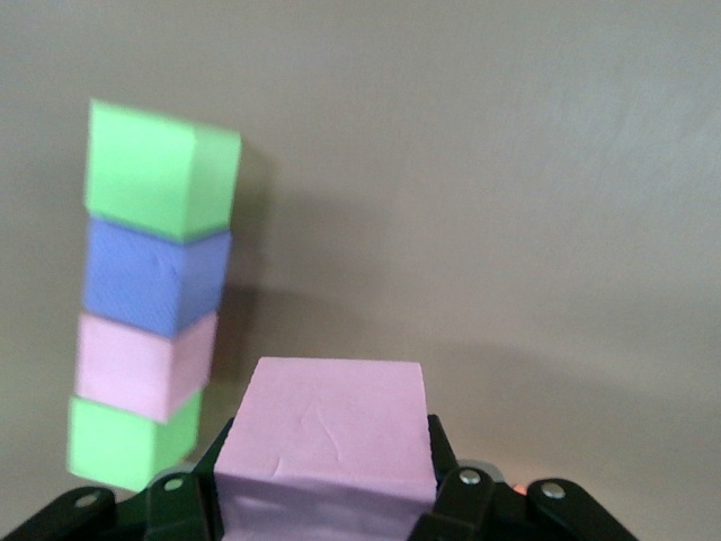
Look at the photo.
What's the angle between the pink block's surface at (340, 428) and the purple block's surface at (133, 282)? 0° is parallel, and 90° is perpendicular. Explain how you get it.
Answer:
Normal (right, down, forward): (0.02, -0.94, -0.35)
Other normal: (-0.11, 0.28, -0.96)
Result: 86°
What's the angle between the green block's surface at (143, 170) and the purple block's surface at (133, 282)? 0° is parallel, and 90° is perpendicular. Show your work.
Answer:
Normal (right, down, forward): (-0.09, 0.33, -0.94)
Other normal: (-0.11, 0.28, -0.96)
Result: 4°
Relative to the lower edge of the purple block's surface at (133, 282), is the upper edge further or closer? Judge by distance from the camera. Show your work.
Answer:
Normal (right, down, forward): (-0.11, 0.28, -0.96)
Result: closer
